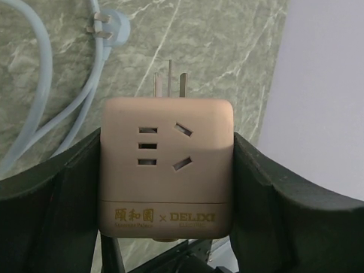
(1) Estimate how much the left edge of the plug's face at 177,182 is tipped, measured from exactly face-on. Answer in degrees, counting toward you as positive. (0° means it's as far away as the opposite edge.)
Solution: 1
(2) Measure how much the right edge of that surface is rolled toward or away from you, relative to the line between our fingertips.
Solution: Away by 2 deg
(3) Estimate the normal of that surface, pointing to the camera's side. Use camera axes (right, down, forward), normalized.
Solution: x=0.03, y=-0.05, z=-1.00
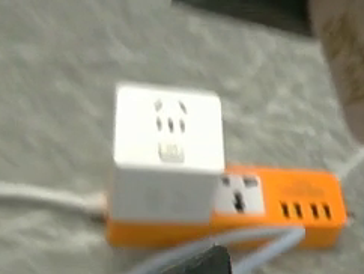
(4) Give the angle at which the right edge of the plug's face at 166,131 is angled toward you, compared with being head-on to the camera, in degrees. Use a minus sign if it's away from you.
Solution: -7
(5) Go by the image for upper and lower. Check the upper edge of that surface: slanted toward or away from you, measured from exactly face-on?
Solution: Away
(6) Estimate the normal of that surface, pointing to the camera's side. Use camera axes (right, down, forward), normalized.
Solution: x=0.12, y=-0.60, z=-0.79
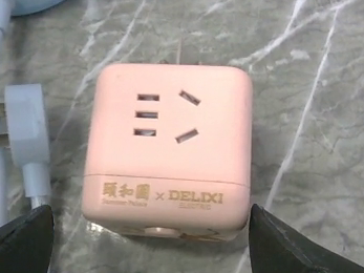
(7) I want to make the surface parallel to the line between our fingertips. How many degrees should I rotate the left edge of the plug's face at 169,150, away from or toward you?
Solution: Turn it toward me by 5 deg
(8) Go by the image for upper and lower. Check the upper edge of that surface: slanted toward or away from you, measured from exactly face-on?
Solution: Away
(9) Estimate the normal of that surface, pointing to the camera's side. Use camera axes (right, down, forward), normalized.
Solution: x=-0.05, y=-0.33, z=-0.94
